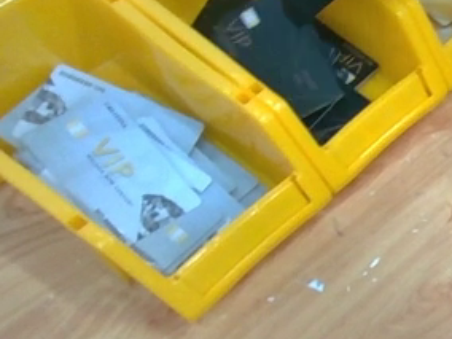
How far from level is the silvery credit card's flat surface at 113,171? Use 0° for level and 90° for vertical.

9 degrees

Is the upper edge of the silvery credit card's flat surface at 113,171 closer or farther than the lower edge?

farther

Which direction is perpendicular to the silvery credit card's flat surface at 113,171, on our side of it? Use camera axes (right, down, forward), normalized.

x=-0.25, y=-0.36, z=-0.90

